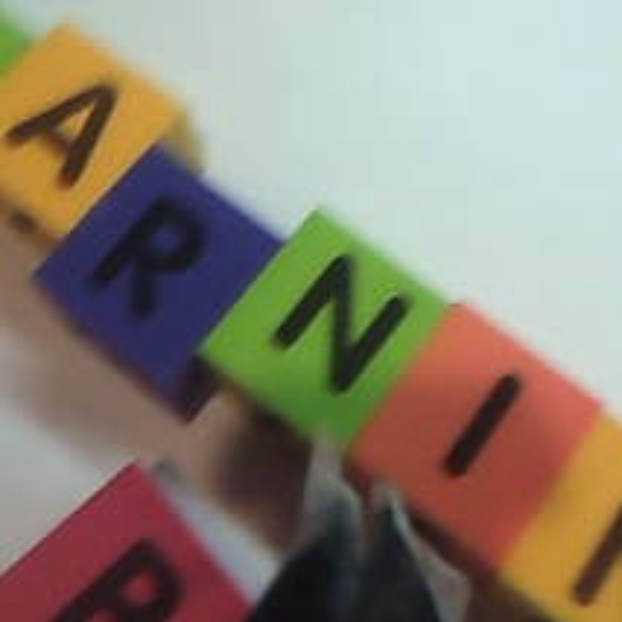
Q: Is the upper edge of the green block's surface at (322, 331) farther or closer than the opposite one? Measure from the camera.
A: farther
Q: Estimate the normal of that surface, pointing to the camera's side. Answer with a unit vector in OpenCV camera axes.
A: (-0.05, -0.26, -0.96)
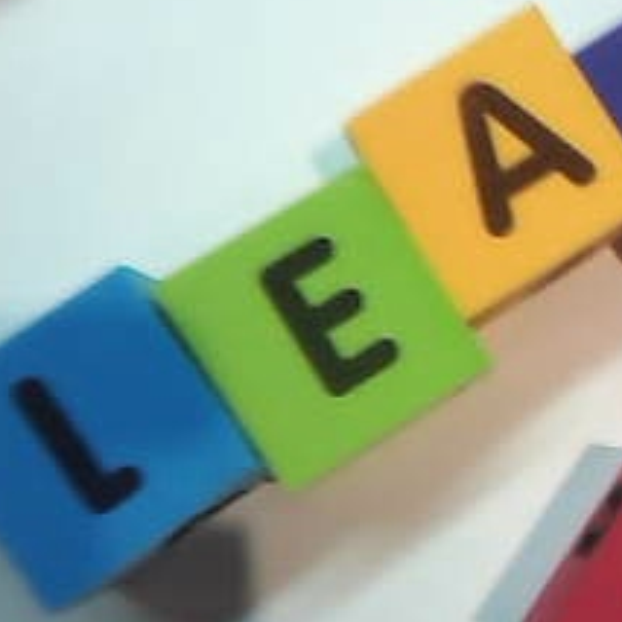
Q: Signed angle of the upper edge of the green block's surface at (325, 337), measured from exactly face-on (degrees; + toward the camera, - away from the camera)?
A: -3
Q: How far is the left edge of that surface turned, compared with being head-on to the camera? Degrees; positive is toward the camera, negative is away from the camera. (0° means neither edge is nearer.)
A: -6
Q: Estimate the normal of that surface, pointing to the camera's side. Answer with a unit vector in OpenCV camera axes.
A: (-0.11, -0.07, -0.99)
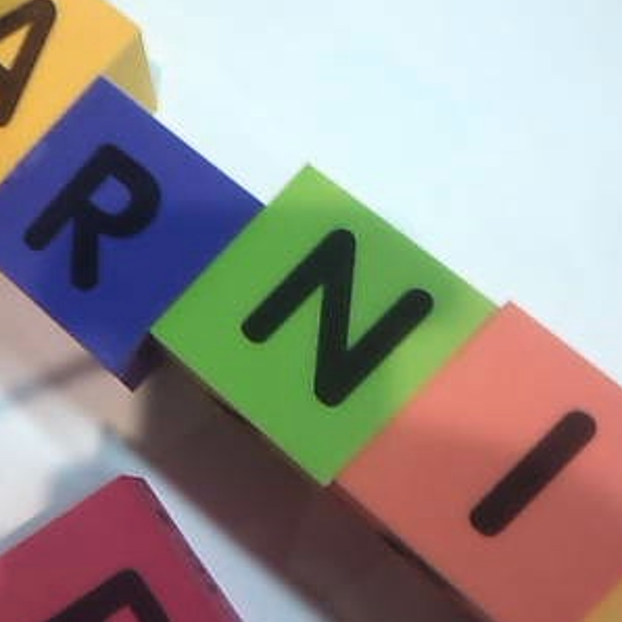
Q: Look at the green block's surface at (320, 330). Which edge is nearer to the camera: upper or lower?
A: lower
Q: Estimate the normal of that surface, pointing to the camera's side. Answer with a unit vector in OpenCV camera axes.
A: (0.08, -0.17, -0.98)
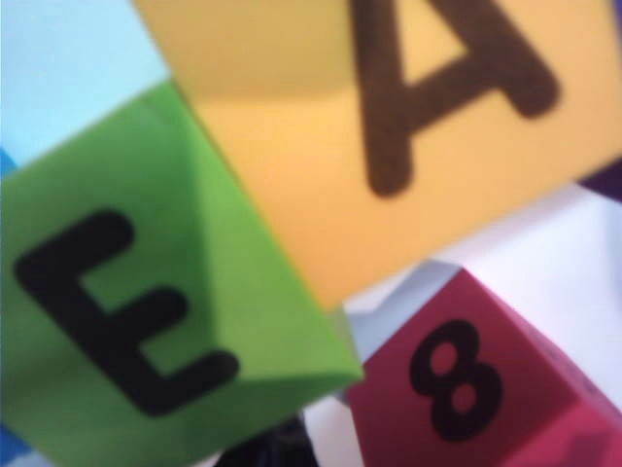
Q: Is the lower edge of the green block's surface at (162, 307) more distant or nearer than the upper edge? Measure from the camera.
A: more distant
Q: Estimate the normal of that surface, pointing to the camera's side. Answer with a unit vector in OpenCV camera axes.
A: (0.08, 0.38, -0.92)
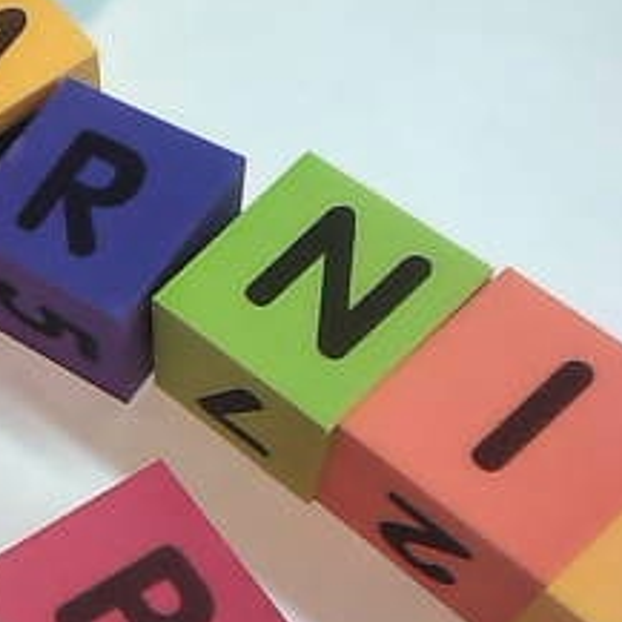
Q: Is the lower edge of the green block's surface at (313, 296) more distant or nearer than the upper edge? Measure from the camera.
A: nearer
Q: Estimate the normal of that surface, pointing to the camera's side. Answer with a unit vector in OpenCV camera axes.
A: (0.08, -0.43, -0.90)
